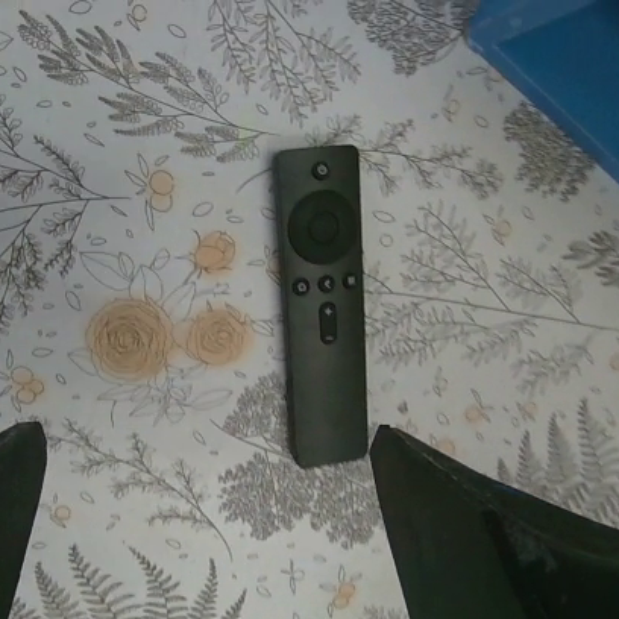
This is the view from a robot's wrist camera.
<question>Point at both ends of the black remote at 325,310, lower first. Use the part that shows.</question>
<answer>326,466 and 322,147</answer>
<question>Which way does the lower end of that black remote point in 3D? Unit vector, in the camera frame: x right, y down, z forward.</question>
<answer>x=0.02, y=0.98, z=0.18</answer>
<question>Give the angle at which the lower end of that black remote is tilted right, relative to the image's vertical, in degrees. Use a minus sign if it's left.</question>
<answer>1</answer>
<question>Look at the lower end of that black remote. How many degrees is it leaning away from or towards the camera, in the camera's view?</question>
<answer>Away by 11 deg</answer>
